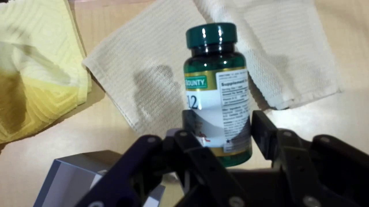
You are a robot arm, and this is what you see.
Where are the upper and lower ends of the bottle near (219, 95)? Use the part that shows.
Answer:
(209, 23) and (228, 166)
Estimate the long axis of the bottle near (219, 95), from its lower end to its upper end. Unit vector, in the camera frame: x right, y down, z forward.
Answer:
x=-0.15, y=-0.98, z=-0.12
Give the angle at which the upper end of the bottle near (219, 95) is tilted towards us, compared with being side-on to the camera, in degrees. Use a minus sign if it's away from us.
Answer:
7
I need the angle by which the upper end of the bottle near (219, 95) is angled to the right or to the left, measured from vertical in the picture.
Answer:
7 deg left
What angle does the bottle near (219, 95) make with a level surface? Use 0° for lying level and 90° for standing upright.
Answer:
10 deg
